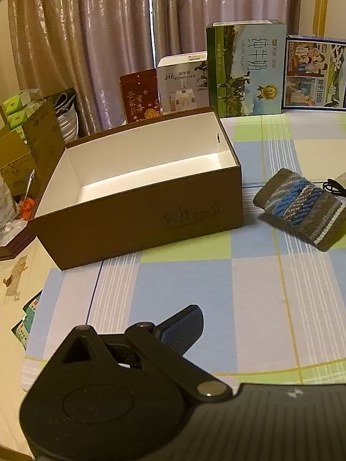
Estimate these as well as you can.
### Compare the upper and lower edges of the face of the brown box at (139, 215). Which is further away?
Lower

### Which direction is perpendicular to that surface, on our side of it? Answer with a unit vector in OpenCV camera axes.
(0.08, 0.69, -0.72)

